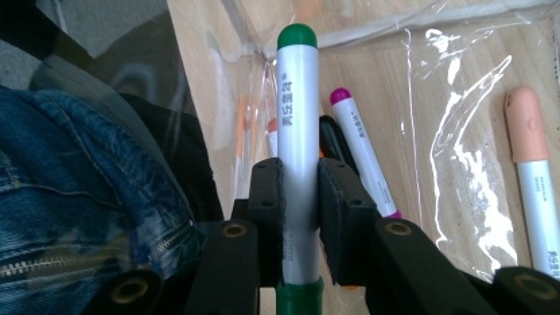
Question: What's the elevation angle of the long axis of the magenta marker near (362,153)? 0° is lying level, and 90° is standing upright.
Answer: 4 degrees

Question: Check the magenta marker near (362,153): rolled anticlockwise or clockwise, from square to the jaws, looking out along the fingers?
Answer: anticlockwise

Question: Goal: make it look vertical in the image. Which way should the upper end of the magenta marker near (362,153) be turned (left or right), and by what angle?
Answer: turn it 22 degrees right

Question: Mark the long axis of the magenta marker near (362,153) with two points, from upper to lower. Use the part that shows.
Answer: (336,88) and (389,220)

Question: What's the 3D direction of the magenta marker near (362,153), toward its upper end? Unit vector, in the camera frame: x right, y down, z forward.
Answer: [-0.34, -0.93, 0.13]

